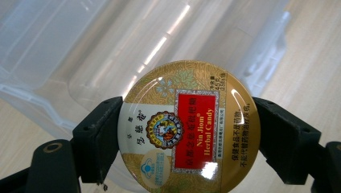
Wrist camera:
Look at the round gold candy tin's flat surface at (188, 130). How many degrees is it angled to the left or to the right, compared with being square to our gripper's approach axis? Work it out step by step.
Normal (right, down, forward): x=-0.04, y=-0.01, z=-1.00
Fingers: x=0.00, y=-0.30, z=0.95
Result: 2 deg to the left.

